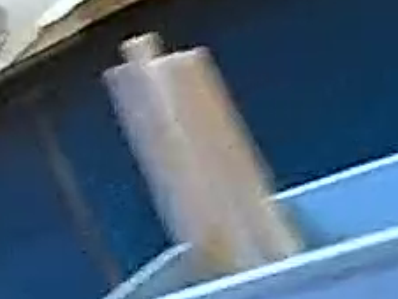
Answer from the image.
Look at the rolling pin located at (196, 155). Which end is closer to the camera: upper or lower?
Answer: Lower.
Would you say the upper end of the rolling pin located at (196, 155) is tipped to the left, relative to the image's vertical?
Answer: Yes.
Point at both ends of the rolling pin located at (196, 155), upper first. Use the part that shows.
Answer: (140, 33) and (254, 276)
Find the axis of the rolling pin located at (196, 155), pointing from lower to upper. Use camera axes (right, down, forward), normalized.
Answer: [-0.41, -0.84, 0.36]
